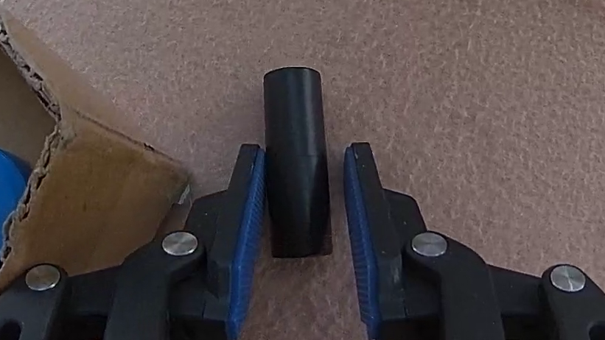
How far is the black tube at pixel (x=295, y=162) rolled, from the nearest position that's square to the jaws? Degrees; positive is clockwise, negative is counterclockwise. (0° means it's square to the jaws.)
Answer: -6
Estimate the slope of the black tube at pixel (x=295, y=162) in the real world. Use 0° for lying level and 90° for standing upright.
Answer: 7°
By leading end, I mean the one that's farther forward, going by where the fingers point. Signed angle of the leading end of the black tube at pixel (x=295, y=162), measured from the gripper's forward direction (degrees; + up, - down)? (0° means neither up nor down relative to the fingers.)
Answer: 58
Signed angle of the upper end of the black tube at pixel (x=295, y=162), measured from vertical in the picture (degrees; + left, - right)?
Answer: 5
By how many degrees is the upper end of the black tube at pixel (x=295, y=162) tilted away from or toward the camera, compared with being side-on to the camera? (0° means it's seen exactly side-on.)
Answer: away from the camera by 2°
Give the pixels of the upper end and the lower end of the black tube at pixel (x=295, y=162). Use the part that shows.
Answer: (x=288, y=66) and (x=303, y=257)
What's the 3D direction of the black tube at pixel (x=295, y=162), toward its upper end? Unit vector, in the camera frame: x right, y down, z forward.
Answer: x=-0.08, y=-1.00, z=0.01
